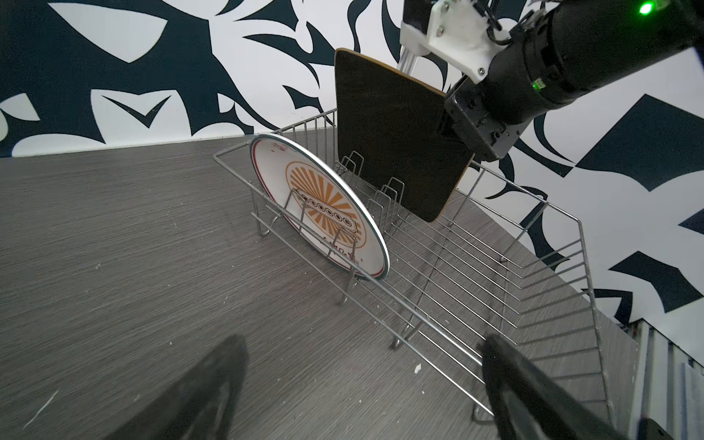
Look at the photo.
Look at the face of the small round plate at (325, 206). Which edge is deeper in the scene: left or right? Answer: left
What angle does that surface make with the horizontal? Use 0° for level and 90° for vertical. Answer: 72 deg
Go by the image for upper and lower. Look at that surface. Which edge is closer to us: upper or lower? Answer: upper
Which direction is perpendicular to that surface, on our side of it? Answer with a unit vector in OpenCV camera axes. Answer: [-0.62, 0.66, -0.42]
